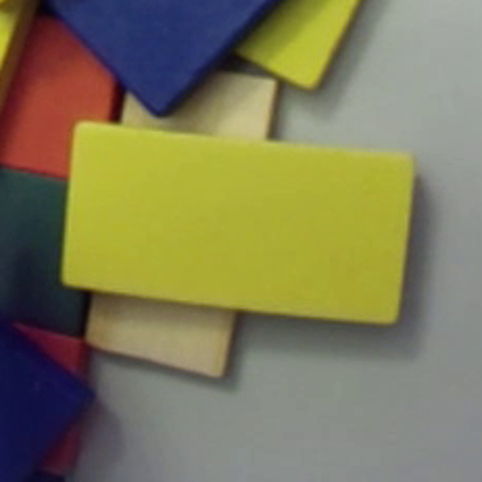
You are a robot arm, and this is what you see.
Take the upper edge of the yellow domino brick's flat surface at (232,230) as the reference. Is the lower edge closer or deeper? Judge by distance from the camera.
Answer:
deeper
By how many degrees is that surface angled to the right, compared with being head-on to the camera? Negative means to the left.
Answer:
-6
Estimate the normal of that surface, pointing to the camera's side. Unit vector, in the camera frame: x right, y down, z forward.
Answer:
(-0.09, 0.15, -0.98)
